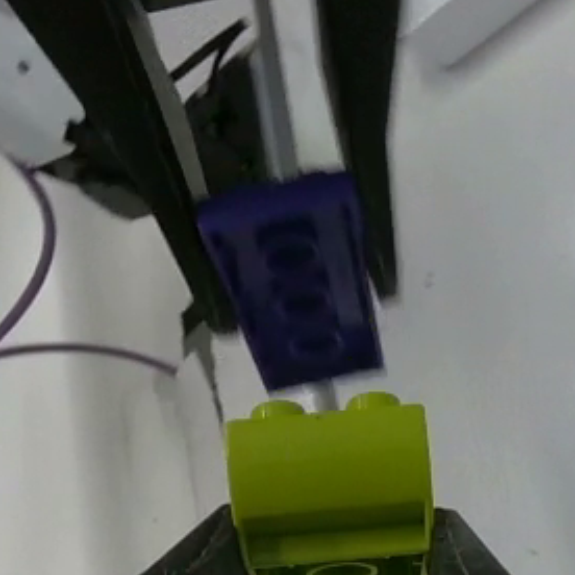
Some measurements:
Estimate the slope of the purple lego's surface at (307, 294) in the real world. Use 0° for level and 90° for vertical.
77 degrees
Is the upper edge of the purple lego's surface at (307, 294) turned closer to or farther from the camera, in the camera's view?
Closer
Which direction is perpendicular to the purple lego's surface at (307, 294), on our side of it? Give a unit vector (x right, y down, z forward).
(0.11, 0.70, -0.71)
